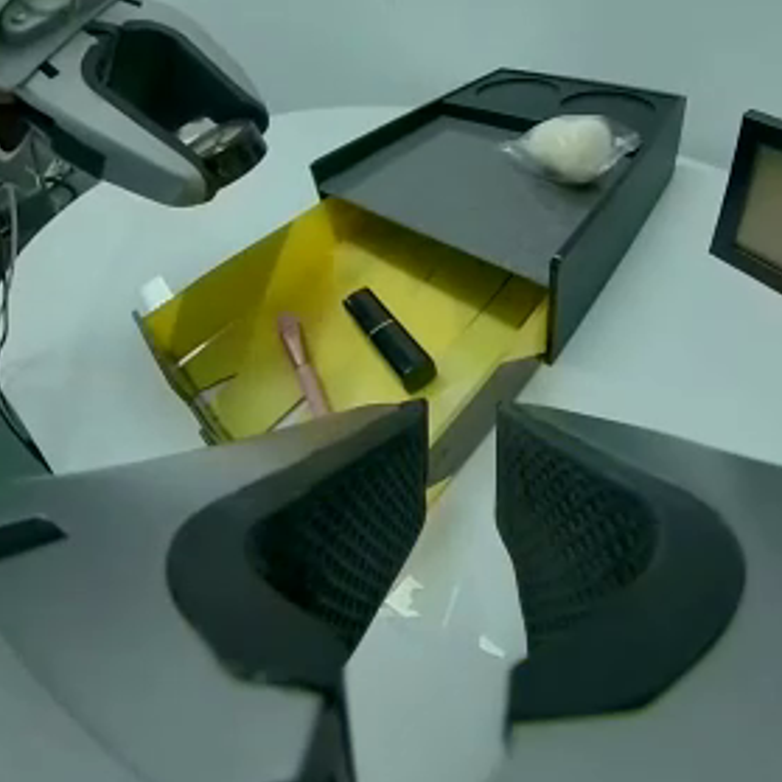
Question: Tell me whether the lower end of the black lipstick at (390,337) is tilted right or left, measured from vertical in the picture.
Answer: right

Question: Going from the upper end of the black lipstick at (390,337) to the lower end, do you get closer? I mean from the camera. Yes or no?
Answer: yes

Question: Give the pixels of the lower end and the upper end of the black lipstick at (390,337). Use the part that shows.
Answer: (429,383) and (352,291)

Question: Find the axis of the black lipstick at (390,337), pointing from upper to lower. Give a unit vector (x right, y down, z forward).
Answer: (0.52, 0.67, -0.53)

